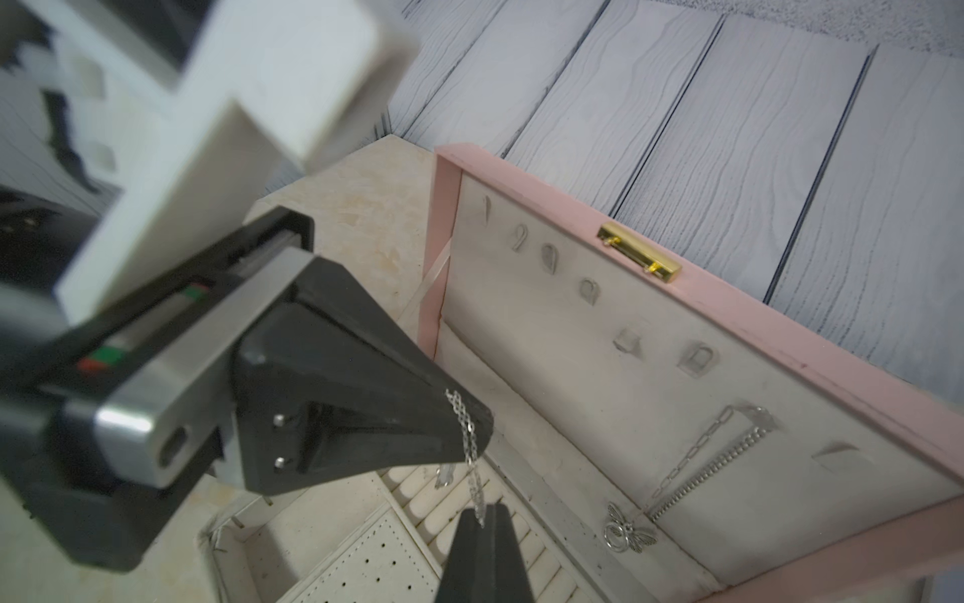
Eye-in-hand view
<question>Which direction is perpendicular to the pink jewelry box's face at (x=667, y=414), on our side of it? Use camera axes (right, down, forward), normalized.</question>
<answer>[-0.69, 0.37, -0.62]</answer>
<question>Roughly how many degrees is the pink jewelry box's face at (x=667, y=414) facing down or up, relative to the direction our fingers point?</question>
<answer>Down by 8°.</answer>
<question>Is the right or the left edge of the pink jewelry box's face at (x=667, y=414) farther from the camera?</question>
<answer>Left.</answer>
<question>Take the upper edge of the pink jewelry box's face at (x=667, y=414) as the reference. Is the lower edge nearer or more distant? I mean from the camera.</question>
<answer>More distant.</answer>
